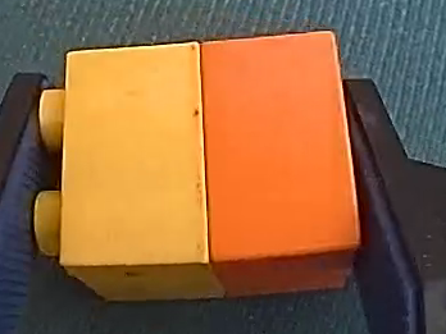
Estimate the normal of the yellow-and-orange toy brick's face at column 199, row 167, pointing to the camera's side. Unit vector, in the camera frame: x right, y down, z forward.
x=-0.10, y=-0.29, z=-0.95
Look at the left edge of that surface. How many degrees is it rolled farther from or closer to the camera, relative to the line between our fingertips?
8 degrees farther
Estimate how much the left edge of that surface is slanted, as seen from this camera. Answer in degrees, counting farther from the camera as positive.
8
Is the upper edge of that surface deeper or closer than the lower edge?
Deeper
